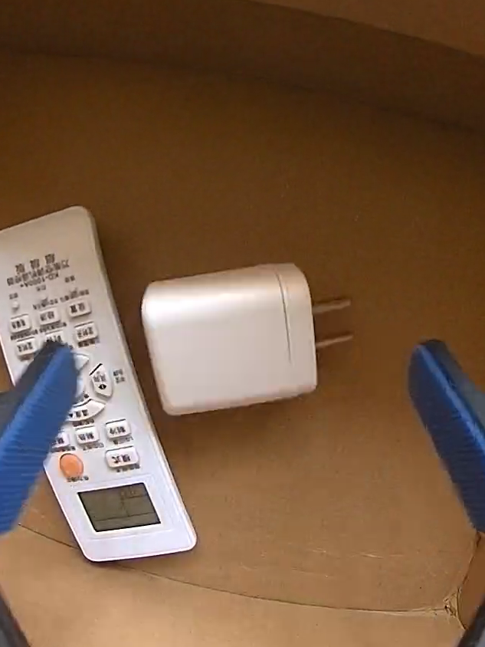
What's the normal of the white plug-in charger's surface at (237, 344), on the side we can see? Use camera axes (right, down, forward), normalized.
[-0.02, 0.10, -1.00]
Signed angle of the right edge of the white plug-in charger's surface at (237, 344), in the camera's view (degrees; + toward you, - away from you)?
2
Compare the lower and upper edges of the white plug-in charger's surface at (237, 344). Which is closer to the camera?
Upper.
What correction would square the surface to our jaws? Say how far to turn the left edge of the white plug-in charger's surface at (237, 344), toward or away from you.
Turn it 1 degree toward me.
